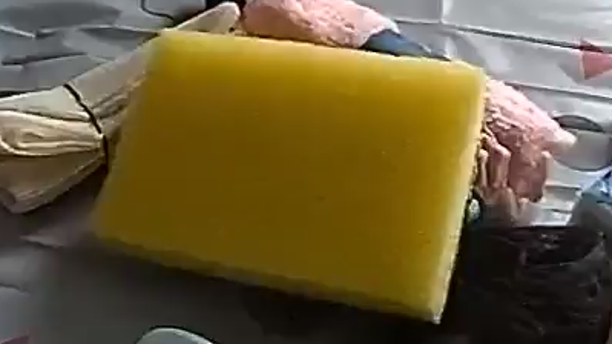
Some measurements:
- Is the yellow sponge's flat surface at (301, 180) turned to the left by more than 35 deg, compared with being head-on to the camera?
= no
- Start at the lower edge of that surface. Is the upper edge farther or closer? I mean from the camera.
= farther
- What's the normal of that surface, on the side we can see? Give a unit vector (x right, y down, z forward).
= x=-0.24, y=-0.32, z=-0.92
